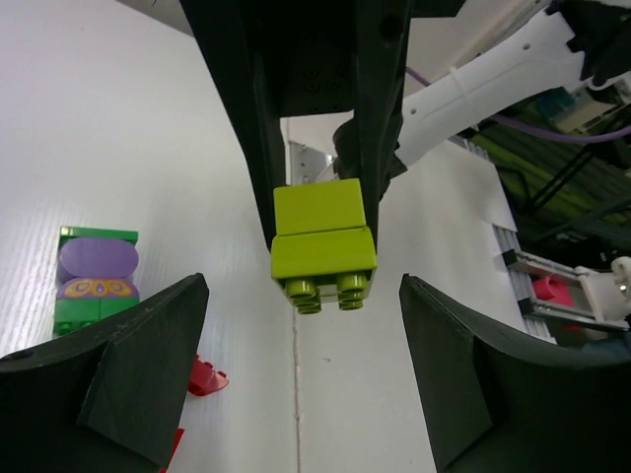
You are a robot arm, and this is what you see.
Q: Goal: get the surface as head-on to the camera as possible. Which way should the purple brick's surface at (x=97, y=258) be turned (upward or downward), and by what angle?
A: turn it down by 24°
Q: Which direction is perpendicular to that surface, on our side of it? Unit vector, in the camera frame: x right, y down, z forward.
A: [0.53, -0.44, -0.72]
